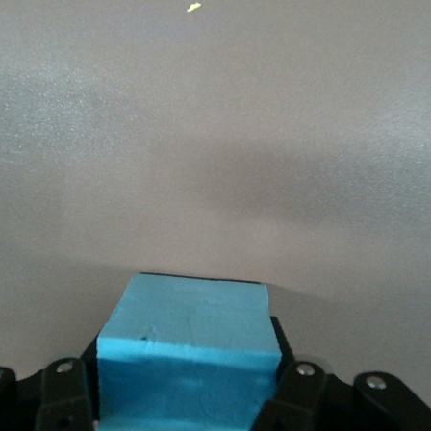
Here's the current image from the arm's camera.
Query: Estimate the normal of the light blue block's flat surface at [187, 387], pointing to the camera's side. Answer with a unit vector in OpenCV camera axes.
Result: [-0.01, 0.16, -0.99]
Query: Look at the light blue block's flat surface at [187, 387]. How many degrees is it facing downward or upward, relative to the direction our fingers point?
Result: 3 degrees downward
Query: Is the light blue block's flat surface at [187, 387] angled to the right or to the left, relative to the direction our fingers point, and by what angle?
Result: 0 degrees
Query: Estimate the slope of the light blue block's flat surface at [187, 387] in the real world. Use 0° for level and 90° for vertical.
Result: 1 degree
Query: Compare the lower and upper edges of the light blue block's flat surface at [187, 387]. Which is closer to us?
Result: the upper edge
